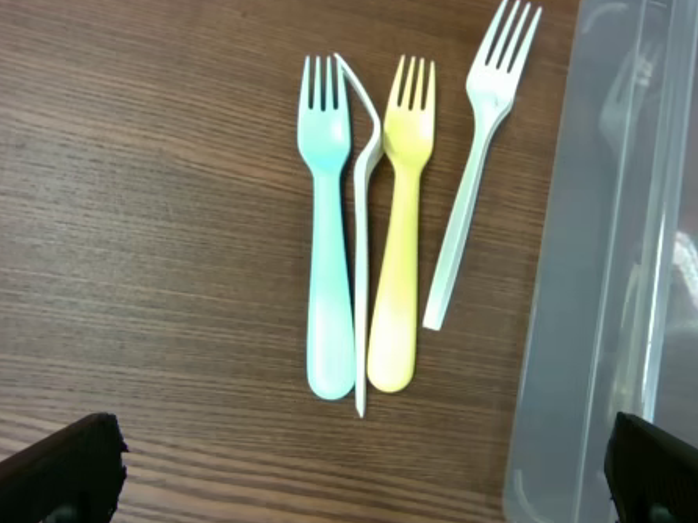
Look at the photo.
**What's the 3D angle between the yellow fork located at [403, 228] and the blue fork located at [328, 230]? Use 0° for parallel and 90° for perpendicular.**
7°.

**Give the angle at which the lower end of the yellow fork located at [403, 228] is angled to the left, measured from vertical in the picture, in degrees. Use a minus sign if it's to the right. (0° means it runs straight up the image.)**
5

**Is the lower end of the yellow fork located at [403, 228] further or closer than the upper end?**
Closer.

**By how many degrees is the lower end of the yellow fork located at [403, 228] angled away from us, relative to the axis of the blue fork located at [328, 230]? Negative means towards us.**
-3

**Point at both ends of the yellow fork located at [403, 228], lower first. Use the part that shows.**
[389, 392] and [416, 57]

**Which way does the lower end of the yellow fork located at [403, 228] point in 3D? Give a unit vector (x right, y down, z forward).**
[-0.09, 0.99, -0.14]

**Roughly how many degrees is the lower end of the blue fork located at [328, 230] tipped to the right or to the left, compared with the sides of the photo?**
2° to the right.

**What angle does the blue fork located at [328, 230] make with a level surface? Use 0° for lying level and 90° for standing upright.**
1°.

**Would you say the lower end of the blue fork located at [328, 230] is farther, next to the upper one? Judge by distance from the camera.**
No.

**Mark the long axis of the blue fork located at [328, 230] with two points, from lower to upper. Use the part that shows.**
[332, 398] and [323, 57]

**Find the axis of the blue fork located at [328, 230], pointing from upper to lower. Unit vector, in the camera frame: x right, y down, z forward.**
[0.03, 0.99, -0.10]

